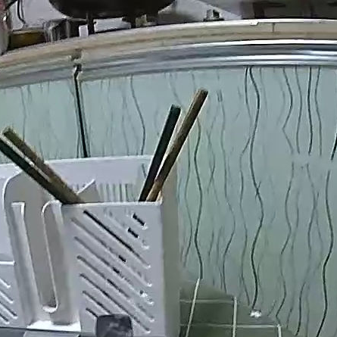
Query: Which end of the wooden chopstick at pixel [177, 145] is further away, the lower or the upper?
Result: lower
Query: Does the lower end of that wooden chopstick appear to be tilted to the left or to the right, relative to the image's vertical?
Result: left
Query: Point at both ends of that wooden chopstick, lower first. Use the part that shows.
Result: [150, 202] and [204, 89]
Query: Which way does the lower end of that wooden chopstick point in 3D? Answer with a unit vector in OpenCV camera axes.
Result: [-0.39, 0.81, 0.44]
